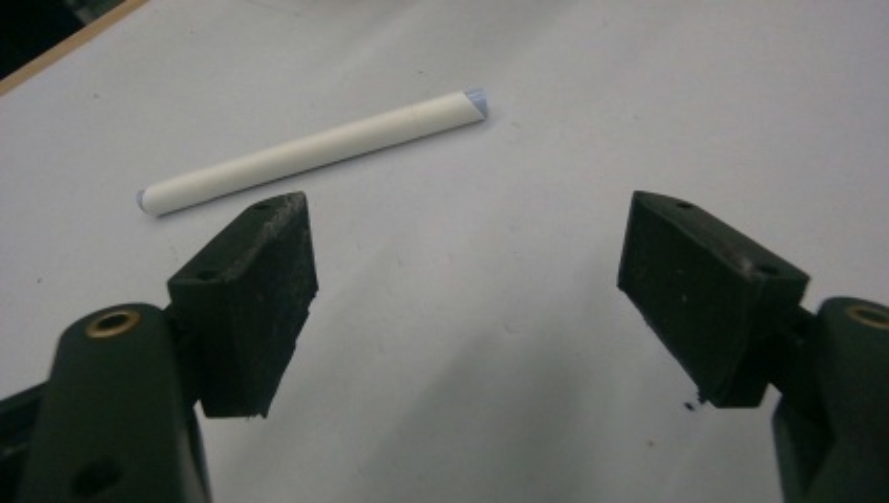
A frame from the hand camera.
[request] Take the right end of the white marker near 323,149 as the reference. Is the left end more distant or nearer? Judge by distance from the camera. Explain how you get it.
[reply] Ends: left 139,205; right 485,100
Axis, right to left (right, down, forward): [-0.96, 0.26, 0.08]
Result: more distant
